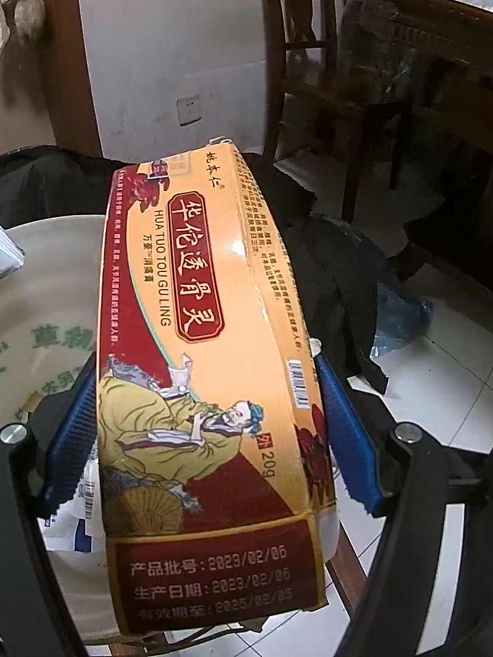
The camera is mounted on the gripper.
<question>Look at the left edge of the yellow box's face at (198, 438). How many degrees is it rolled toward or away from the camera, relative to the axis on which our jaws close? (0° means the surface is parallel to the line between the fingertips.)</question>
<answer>2° away</answer>
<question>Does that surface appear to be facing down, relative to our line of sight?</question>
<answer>nope</answer>
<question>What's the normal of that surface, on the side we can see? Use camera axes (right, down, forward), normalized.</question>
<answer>x=0.05, y=-0.52, z=-0.86</answer>
